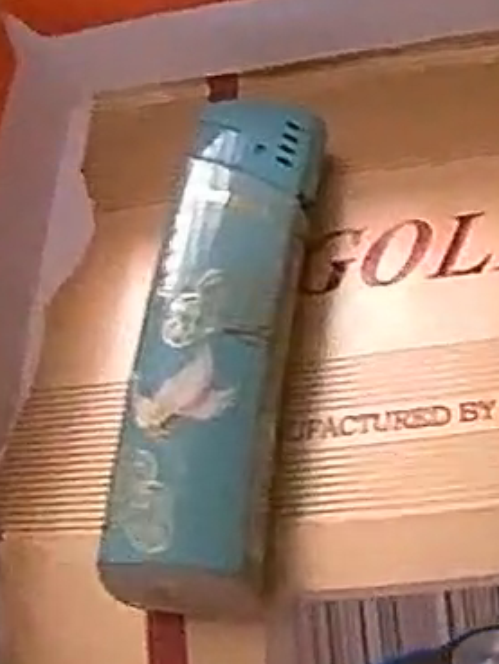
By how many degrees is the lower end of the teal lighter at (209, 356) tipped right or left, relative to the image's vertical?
Left by 9°.

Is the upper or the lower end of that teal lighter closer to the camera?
The lower end.

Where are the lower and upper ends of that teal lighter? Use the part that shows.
(181, 615) and (261, 100)

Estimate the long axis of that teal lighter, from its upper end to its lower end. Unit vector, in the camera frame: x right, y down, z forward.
[-0.15, 0.86, -0.49]

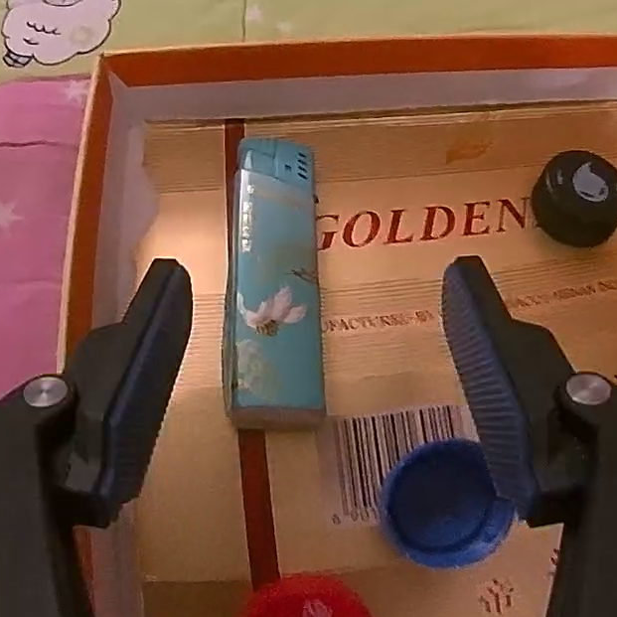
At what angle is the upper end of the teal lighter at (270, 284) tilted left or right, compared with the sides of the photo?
0°.

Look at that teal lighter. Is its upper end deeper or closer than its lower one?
Deeper.

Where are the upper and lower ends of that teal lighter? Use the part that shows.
(271, 136) and (272, 430)

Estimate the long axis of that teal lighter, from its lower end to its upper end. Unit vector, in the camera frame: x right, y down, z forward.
[-0.04, -0.91, 0.42]

